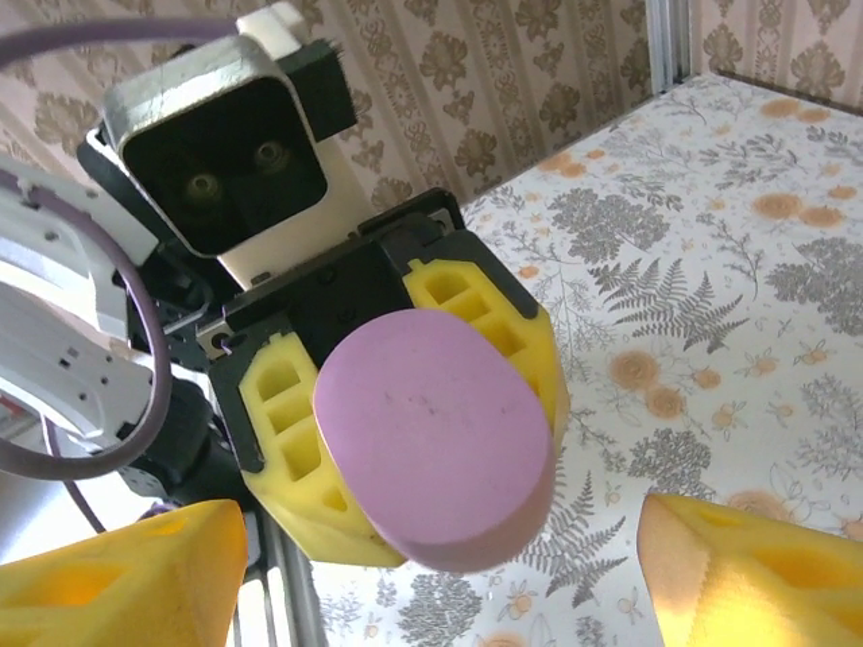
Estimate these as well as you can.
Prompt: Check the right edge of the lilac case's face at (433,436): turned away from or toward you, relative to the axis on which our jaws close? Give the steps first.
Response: Normal (right, down, forward): [-0.23, -0.58, -0.78]
Line between the fingertips: [1.00, -0.02, -0.01]
Result: Toward me.

